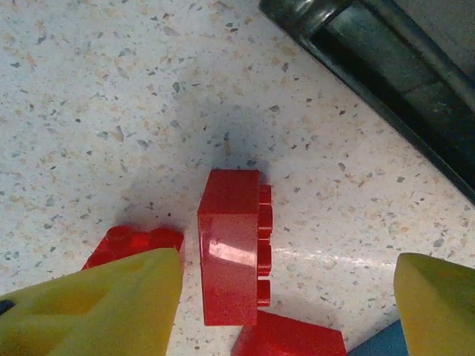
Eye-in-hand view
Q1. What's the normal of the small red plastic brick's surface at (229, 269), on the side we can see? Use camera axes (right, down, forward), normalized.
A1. [-0.08, 0.44, -0.90]

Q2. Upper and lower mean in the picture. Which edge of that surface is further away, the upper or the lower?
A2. The lower edge.

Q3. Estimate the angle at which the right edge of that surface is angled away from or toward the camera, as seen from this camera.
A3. 6 degrees toward the camera.

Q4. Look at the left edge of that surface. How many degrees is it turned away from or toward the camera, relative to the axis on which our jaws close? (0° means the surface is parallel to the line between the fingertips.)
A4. 4 degrees toward the camera.

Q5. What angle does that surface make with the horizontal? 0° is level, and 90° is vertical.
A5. 1 degree.

